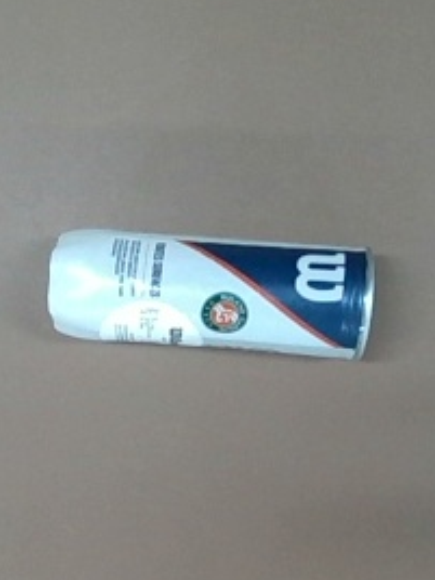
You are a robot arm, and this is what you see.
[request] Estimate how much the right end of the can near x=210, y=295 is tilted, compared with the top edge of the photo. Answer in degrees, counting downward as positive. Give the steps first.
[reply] Ends: right x=371, y=307; left x=49, y=283
Result: 4
